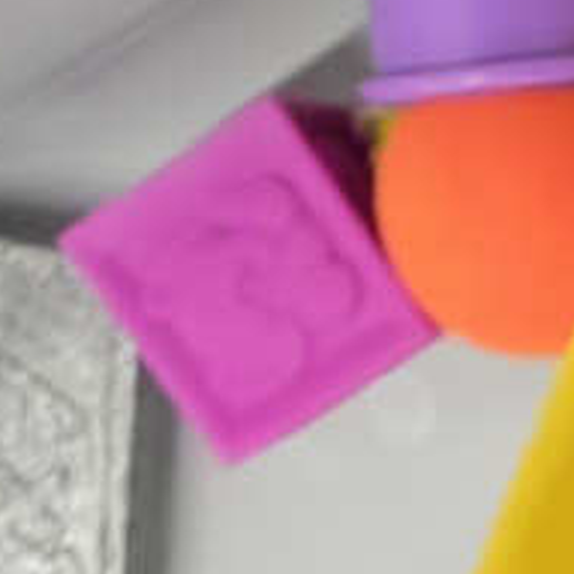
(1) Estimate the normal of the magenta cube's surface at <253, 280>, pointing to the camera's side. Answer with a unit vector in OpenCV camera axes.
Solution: [-0.28, 0.03, -0.96]
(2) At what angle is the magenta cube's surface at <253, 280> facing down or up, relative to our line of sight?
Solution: down by 2°
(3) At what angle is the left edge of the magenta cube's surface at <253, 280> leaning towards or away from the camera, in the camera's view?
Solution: away by 17°
